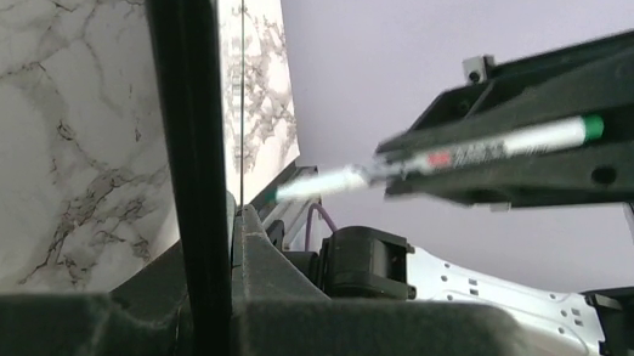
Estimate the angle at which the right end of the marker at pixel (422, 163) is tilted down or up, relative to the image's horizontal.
12° up
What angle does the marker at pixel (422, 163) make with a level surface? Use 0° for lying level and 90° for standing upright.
75°
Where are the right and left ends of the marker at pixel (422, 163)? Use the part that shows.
(604, 125) and (273, 194)
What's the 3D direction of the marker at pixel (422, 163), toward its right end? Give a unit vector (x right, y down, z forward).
[0.98, -0.21, -0.01]
